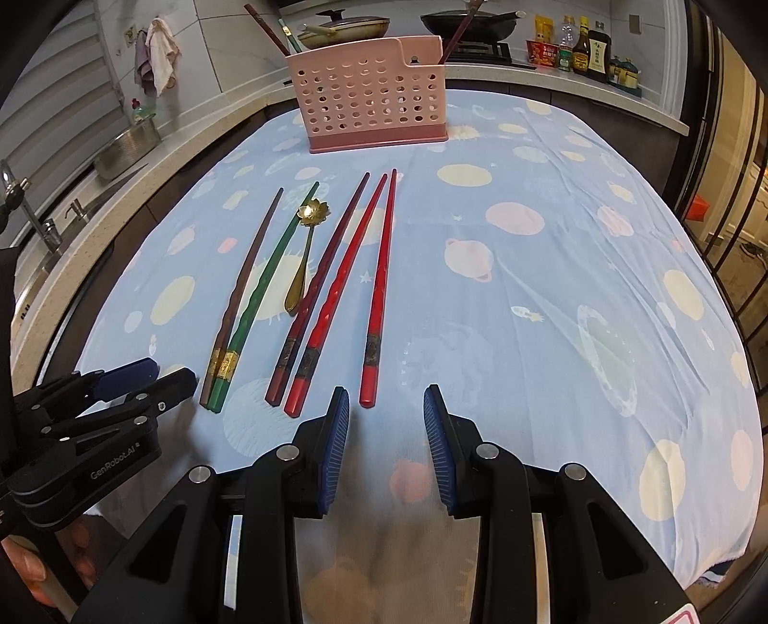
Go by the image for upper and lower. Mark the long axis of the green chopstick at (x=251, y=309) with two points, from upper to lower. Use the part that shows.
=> (x=300, y=211) and (x=212, y=412)
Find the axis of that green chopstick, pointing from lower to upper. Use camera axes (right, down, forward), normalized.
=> [0.12, -0.79, 0.59]
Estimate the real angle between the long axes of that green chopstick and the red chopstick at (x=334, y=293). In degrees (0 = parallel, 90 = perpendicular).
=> 5 degrees
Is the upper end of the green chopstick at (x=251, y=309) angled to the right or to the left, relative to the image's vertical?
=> to the right
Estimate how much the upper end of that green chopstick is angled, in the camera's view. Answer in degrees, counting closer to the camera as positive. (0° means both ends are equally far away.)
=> -34
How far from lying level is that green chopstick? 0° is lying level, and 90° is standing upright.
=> 1 degree
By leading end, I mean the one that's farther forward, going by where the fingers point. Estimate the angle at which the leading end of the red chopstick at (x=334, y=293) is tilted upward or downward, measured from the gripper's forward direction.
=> 41 degrees upward
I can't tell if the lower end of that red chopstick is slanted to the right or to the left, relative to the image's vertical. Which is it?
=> to the left
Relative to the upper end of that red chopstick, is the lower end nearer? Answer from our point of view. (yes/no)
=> yes
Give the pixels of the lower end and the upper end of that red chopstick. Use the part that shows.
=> (x=290, y=416) and (x=386, y=174)
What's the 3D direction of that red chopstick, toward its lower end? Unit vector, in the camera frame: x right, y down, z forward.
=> [-0.21, 0.79, -0.58]
